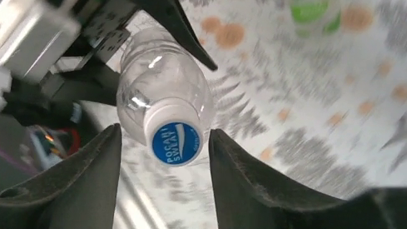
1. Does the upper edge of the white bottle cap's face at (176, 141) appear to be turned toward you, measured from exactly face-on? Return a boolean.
True
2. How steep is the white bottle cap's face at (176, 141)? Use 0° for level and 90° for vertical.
50 degrees.
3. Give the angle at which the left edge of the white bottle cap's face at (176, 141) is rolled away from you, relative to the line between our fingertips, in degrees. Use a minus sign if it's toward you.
-6
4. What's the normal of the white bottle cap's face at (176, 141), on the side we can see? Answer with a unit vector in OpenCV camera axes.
(0.20, 0.35, -0.91)
